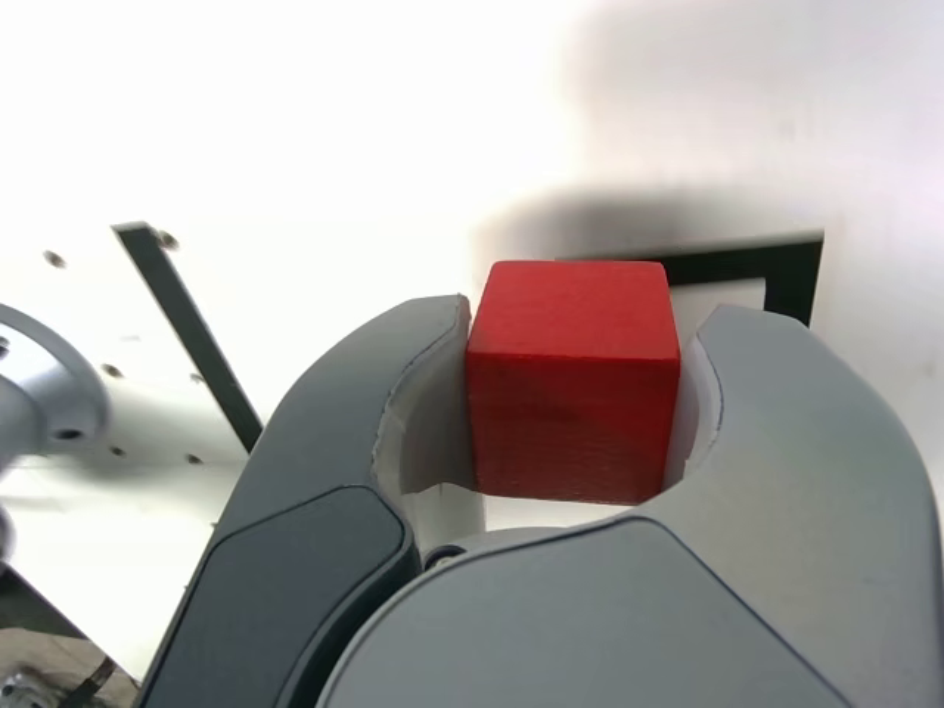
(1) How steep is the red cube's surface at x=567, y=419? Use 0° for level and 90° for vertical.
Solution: 8°.
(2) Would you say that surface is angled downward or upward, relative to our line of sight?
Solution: Downward.
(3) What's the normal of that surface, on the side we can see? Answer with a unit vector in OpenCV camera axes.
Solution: (-0.17, 0.49, -0.86)
